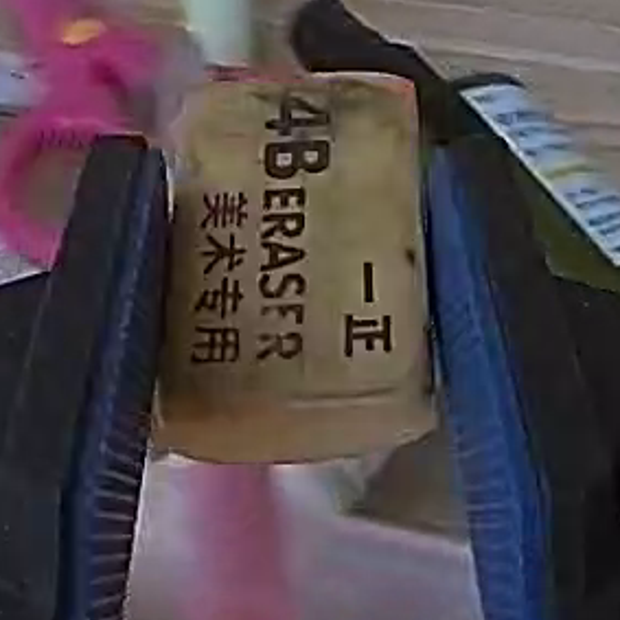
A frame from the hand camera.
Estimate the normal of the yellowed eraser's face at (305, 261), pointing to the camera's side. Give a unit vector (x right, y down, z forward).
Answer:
x=0.12, y=-0.35, z=-0.93
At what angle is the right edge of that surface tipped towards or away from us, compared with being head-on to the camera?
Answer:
7 degrees away from us
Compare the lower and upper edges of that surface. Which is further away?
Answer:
The upper edge
